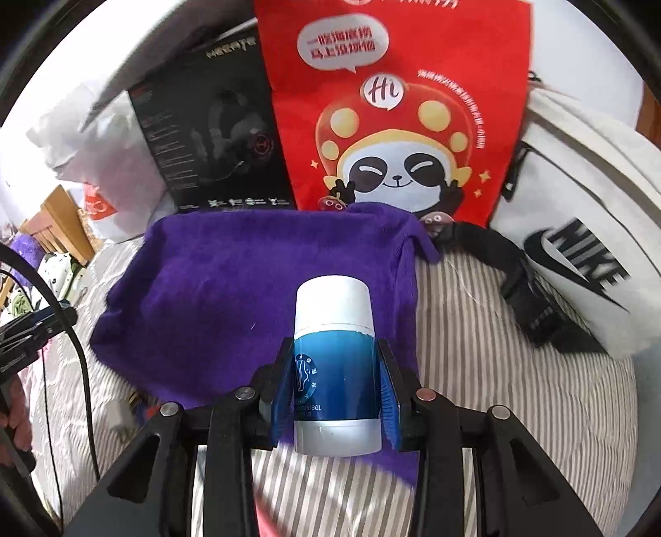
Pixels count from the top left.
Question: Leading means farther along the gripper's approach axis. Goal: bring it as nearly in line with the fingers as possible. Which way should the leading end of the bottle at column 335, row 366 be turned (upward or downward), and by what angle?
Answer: Turn it 47° down.

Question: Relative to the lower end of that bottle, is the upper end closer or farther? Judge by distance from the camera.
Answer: Farther.

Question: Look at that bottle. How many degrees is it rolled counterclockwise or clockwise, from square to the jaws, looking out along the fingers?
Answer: 2° CCW.

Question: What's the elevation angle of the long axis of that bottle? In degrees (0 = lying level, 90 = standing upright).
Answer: 8°.

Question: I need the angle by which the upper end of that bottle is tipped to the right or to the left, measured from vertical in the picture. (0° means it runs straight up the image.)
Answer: 2° left.

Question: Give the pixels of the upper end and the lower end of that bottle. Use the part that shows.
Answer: column 333, row 275 and column 338, row 456

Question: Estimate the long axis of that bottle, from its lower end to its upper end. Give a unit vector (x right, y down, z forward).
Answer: [-0.02, -0.86, 0.51]

